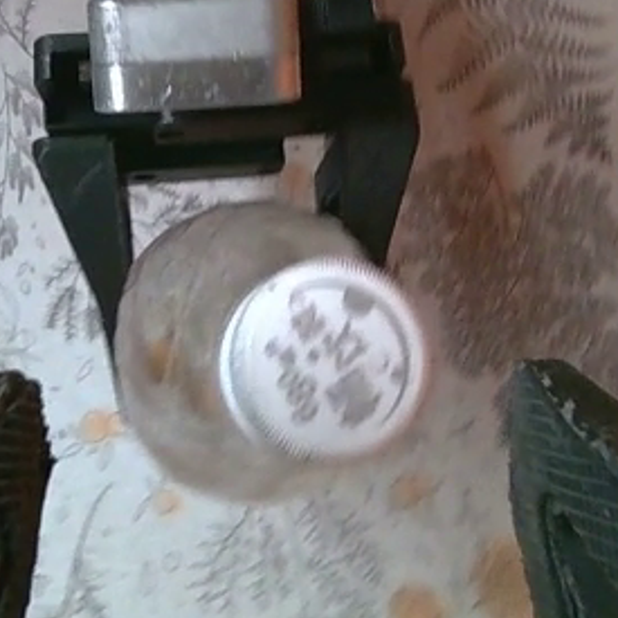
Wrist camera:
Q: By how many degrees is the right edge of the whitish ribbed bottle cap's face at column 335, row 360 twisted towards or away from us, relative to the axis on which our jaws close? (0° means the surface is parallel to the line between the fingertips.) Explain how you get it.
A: Normal (right, down, forward): x=0.04, y=0.16, z=-0.99
Line between the fingertips: x=1.00, y=-0.02, z=0.04
Result: 0 degrees
